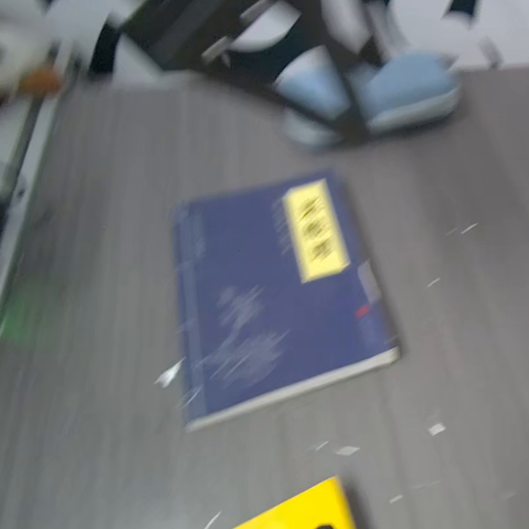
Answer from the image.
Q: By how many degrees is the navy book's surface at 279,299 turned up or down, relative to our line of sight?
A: 35 degrees up
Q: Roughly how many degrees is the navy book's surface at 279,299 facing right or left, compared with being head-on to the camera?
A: 19 degrees left
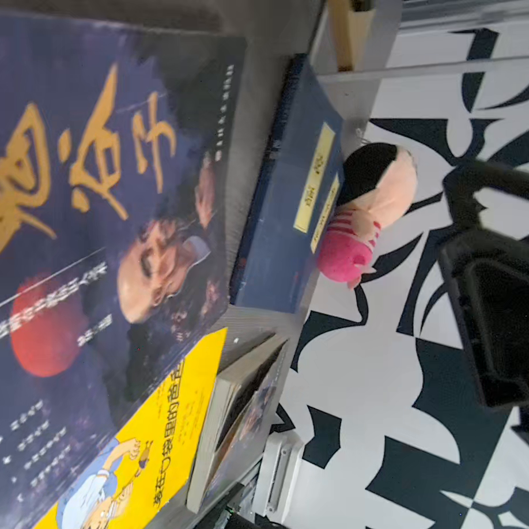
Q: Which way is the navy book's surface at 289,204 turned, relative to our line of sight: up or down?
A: down
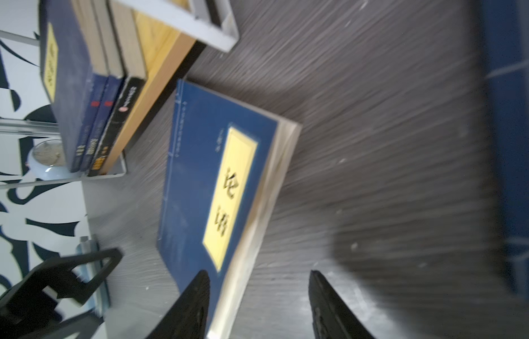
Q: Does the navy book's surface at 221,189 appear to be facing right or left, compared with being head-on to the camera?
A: left
